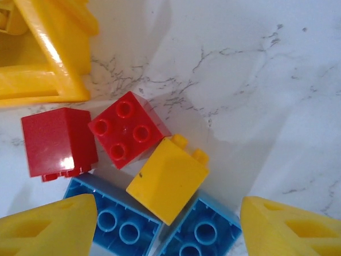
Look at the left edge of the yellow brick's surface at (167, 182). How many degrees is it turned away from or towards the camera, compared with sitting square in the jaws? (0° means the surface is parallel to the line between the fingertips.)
away by 7°
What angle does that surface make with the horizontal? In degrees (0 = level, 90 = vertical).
1°
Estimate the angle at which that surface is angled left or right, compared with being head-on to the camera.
left by 7°
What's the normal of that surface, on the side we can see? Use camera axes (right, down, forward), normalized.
(-0.11, 0.00, -0.99)
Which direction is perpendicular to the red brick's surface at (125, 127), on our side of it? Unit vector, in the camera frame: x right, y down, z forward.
(-0.09, 0.05, -0.99)
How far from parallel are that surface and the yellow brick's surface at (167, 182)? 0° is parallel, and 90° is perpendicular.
3°
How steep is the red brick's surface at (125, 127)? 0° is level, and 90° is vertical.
4°
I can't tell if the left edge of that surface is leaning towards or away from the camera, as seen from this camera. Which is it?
away
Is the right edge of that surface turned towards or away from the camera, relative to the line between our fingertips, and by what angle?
towards by 5°
